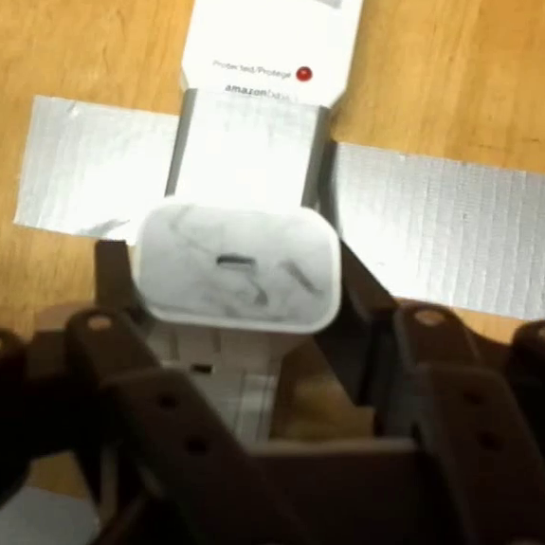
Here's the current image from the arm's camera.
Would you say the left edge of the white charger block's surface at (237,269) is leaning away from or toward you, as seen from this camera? toward
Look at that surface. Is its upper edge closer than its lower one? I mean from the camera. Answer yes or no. no
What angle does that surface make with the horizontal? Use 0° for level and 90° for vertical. 11°
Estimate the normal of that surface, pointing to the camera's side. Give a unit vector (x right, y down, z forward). (0.19, -0.28, -0.94)
